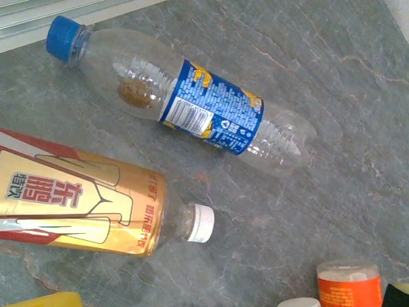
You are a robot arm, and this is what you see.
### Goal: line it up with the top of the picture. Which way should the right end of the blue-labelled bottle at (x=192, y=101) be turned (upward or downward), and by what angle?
turn it upward by 26 degrees

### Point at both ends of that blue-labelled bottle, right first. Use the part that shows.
(x=310, y=159) and (x=49, y=32)

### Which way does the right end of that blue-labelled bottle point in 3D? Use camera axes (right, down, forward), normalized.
[0.91, 0.40, 0.15]

